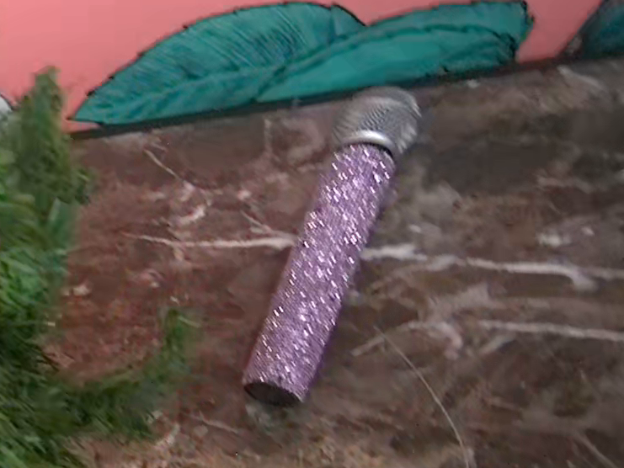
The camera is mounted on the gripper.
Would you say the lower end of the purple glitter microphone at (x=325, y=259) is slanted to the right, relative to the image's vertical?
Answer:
No.
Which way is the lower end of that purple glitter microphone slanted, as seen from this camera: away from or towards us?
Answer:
Towards.
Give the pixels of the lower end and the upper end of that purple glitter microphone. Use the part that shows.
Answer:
(x=269, y=404) and (x=392, y=88)
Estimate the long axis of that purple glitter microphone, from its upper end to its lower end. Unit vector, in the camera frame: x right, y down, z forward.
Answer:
x=-0.23, y=0.78, z=-0.59
